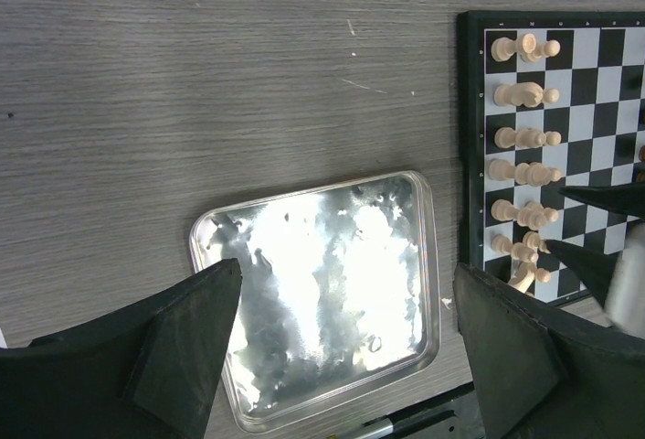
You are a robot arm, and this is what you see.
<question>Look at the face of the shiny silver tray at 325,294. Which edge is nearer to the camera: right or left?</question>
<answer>The left edge.</answer>
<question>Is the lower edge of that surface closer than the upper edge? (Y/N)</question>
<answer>N</answer>
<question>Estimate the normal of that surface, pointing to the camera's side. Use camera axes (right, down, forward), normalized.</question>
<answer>[0.32, 0.22, -0.92]</answer>
